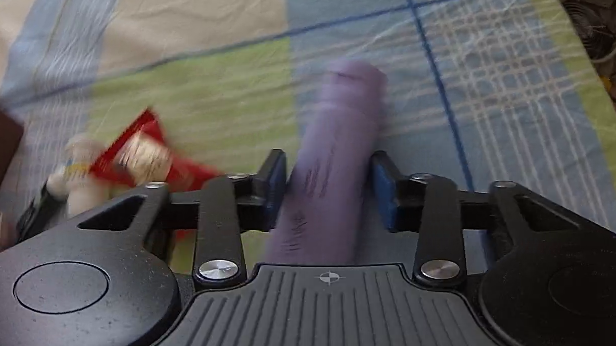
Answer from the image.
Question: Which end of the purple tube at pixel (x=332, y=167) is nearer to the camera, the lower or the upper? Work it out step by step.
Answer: Ends: upper (x=359, y=60); lower (x=303, y=273)
Axis, lower to upper (right, down, forward): [0.26, -0.93, 0.25]
Result: the lower end

